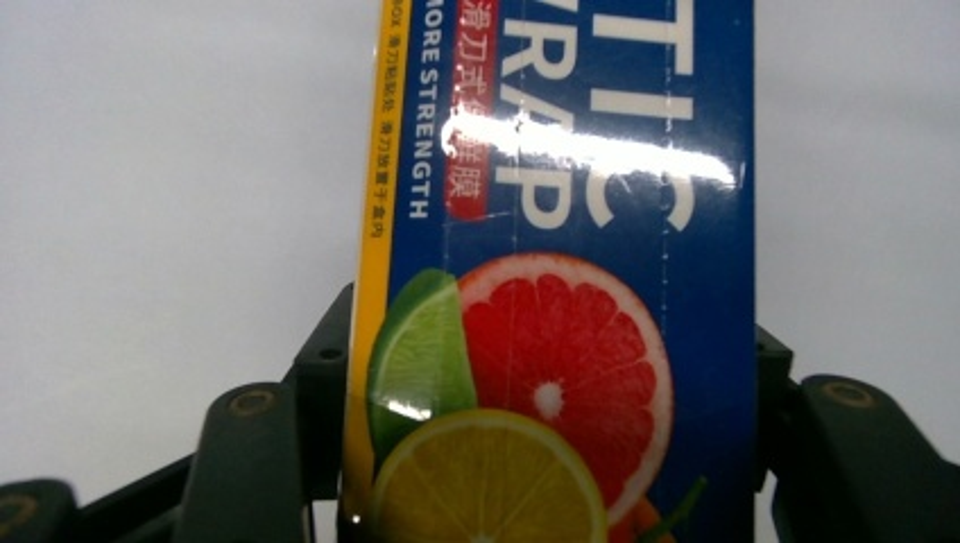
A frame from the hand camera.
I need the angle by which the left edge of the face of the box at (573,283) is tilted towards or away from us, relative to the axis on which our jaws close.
1 degree towards us.

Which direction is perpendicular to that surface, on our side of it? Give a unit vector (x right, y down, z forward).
(0.02, -0.13, -0.99)

